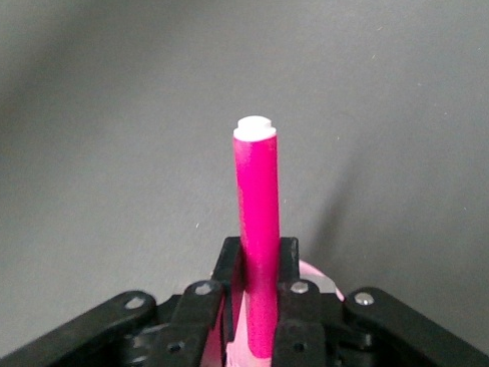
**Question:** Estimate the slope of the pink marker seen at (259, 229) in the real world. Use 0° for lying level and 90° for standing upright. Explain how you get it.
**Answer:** Ends: lower (262, 358); upper (256, 116)
Axis, upper to lower (right, down, forward): x=0.04, y=0.90, z=0.44
Up: x=-0.14, y=-0.19, z=-0.97
Result: 37°

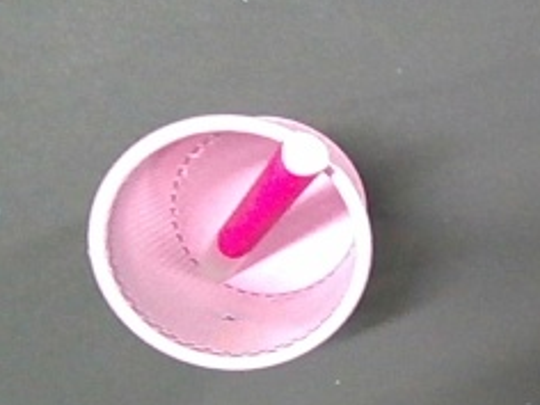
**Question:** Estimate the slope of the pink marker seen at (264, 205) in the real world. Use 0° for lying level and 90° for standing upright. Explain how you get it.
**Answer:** Ends: upper (317, 137); lower (209, 275)
Axis, lower to upper (right, down, forward): x=0.40, y=-0.54, z=-0.74
Up: x=-0.13, y=-0.05, z=-0.99
Result: 45°

